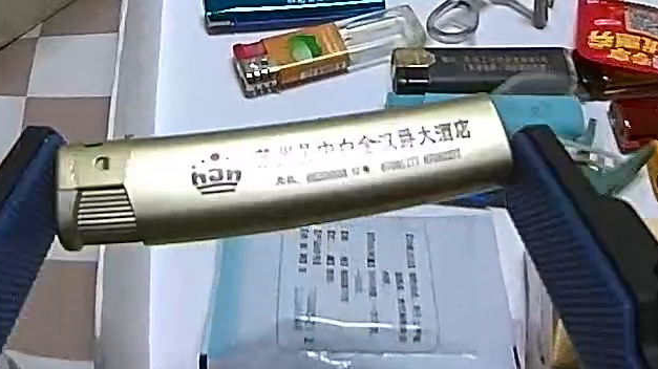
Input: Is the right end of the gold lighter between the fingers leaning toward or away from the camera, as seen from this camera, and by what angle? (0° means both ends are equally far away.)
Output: away by 5°
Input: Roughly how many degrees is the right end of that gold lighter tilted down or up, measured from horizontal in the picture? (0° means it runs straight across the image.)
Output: up by 8°
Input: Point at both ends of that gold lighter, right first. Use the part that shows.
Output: (509, 136) and (53, 202)
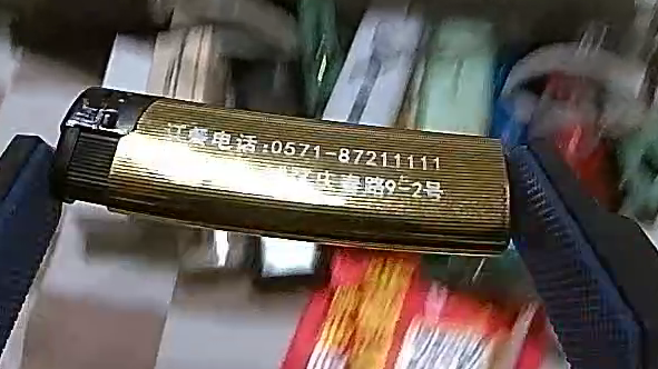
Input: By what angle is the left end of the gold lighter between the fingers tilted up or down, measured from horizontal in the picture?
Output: up by 9°
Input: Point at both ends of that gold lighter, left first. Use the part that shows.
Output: (58, 134) and (516, 209)
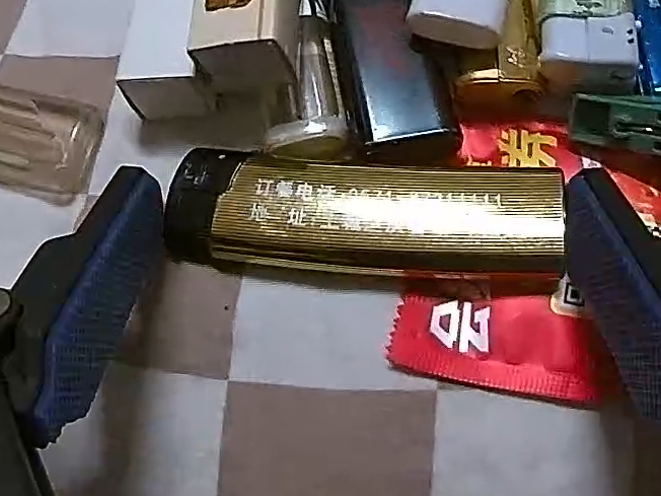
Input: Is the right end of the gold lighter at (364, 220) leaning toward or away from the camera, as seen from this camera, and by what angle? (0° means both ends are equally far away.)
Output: toward by 6°
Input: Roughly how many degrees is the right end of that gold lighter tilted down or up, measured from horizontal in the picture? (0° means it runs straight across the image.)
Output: down by 3°
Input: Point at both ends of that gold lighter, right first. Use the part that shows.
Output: (564, 225) and (166, 201)
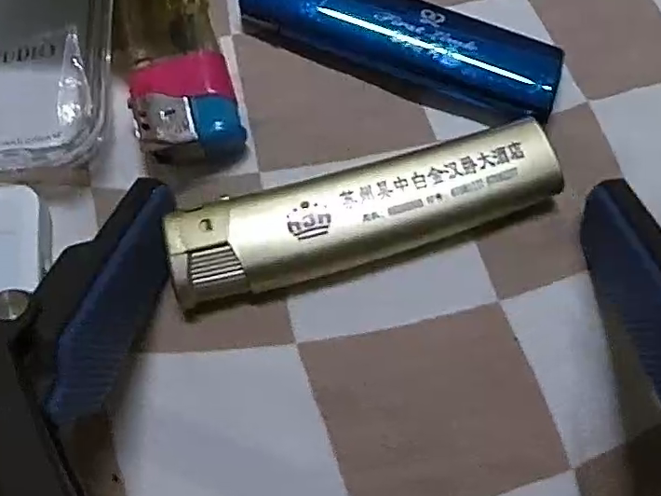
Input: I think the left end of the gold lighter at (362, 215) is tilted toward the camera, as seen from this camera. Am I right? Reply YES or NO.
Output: YES
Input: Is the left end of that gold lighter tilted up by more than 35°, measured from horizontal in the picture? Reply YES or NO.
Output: NO
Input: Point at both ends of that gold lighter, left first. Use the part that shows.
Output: (167, 264) and (554, 152)
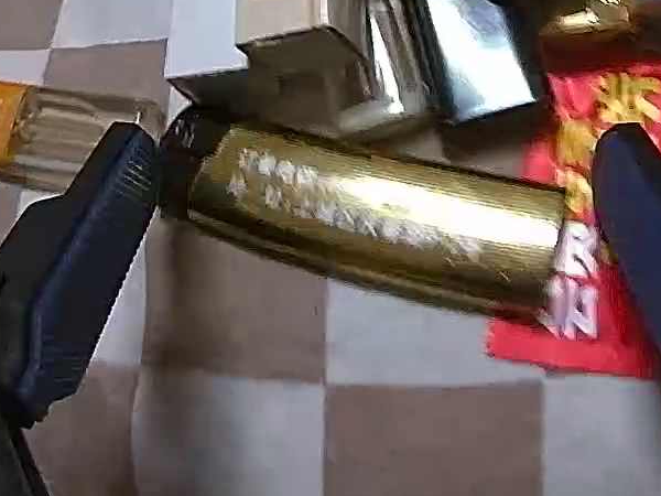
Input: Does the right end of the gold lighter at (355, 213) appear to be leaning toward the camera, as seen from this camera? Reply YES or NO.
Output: YES
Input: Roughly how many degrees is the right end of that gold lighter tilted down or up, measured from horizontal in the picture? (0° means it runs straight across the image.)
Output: down by 17°
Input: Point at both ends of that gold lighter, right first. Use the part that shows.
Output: (554, 264) and (161, 147)
